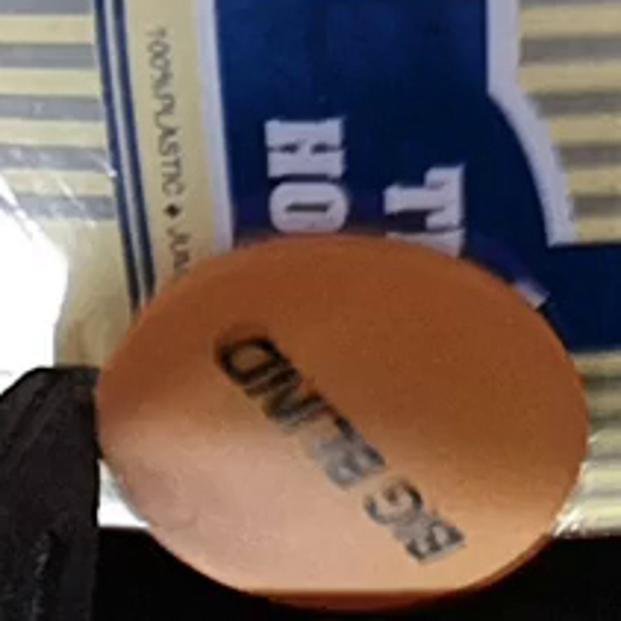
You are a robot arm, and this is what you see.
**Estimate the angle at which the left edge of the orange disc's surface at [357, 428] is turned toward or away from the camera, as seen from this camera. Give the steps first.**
Normal (right, down, forward): [-0.12, 0.41, -0.91]
Result: 5 degrees away from the camera

